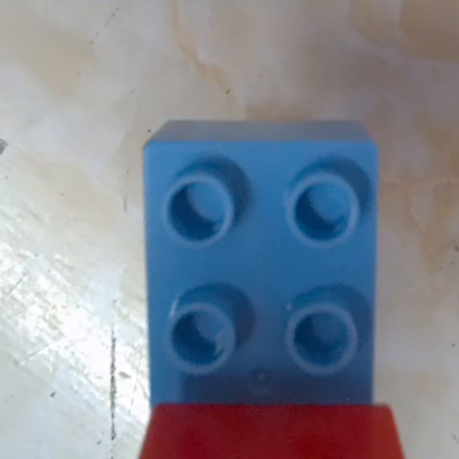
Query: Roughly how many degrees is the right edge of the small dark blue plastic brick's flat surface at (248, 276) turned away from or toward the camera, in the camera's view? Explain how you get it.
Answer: Normal (right, down, forward): [-0.05, 0.16, -0.99]
Result: 1° toward
